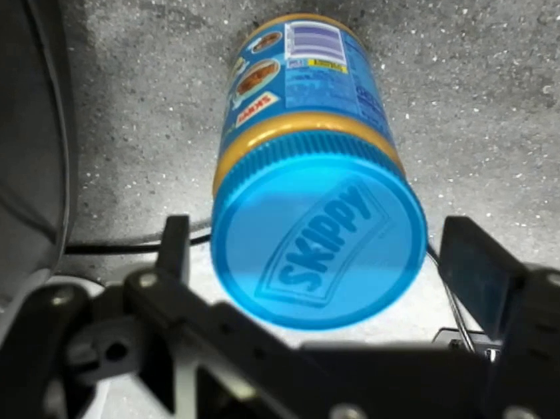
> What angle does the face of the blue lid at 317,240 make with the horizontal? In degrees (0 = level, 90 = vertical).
14°
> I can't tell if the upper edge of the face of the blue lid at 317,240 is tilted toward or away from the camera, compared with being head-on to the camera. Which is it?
Toward the camera
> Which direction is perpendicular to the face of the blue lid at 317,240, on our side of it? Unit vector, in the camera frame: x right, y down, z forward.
x=0.04, y=0.49, z=-0.87
